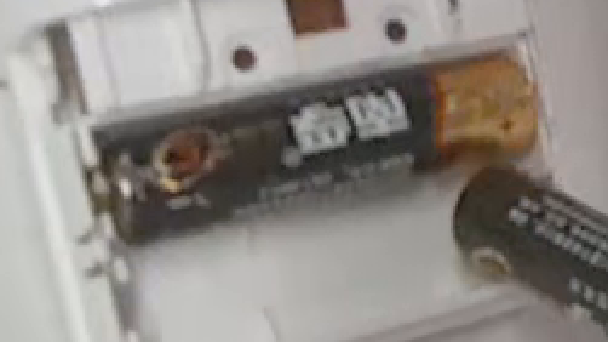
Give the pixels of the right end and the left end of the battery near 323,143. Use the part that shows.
536,91 and 94,199
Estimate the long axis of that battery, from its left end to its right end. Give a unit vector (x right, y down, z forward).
x=0.93, y=-0.22, z=0.30
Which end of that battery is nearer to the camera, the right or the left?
the left end
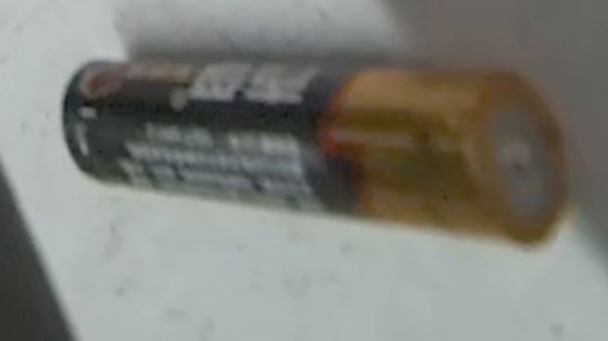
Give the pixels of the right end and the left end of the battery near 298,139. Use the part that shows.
566,174 and 62,106
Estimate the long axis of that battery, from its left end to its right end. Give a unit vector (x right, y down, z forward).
x=0.79, y=0.04, z=-0.61
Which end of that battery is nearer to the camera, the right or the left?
the right end
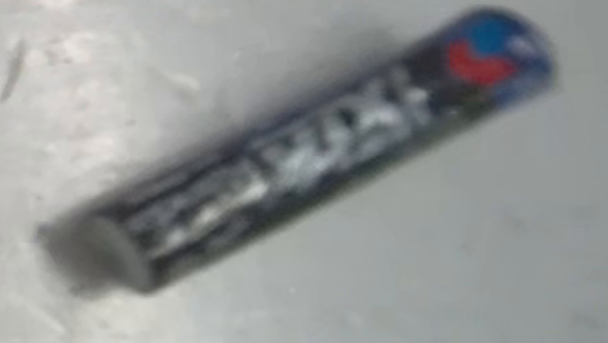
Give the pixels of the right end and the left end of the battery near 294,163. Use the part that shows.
541,35 and 97,265
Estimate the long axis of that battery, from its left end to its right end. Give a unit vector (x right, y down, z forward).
x=0.70, y=-0.45, z=0.55
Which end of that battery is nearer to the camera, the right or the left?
the left end
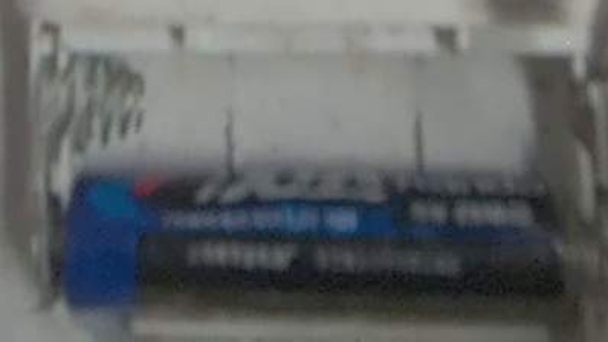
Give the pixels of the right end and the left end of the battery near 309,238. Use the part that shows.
560,236 and 64,238
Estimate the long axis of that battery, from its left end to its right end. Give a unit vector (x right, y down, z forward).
x=1.00, y=-0.03, z=-0.03
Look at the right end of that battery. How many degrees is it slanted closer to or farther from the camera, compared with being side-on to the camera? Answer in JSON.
{"direction": "closer", "degrees": 1}
